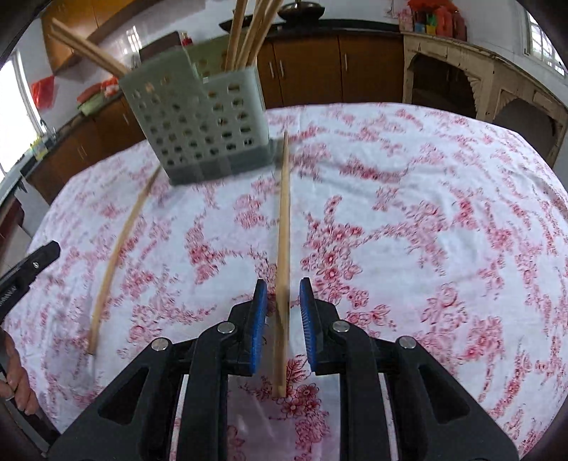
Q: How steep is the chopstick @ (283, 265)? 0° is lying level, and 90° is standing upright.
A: 0 deg.
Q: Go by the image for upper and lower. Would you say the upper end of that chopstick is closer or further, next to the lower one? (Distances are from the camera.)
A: Further.
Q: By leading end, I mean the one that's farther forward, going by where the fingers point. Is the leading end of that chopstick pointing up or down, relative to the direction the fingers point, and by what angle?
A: 37 deg up.
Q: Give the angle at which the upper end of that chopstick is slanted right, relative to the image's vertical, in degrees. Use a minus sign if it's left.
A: 1
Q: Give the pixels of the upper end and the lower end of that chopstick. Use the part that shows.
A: (286, 131) and (279, 397)
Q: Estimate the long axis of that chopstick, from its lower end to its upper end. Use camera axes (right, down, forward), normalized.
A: [0.02, -0.79, 0.62]
